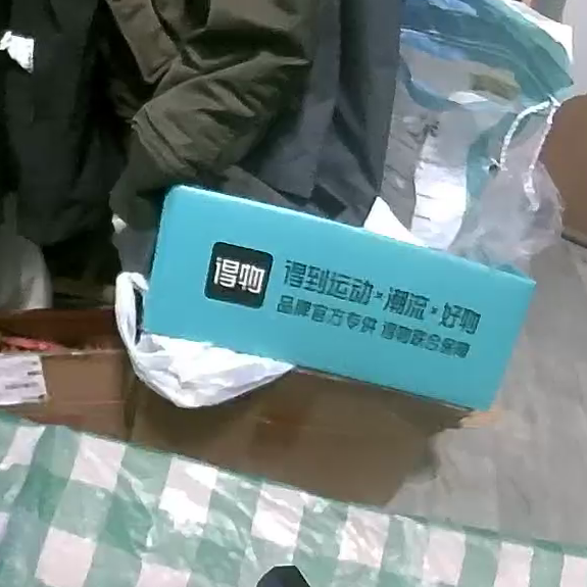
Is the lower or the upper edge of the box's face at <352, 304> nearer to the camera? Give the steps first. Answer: Normal (right, down, forward): (0.07, 0.34, -0.94)
Result: upper
